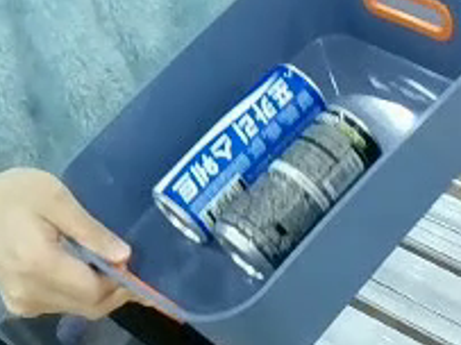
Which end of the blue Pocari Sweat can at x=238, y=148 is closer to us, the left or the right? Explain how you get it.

Ends: left x=166, y=216; right x=312, y=82
Axis, right to left (right, down, forward): (-0.71, 0.67, -0.21)
Result: The left end.

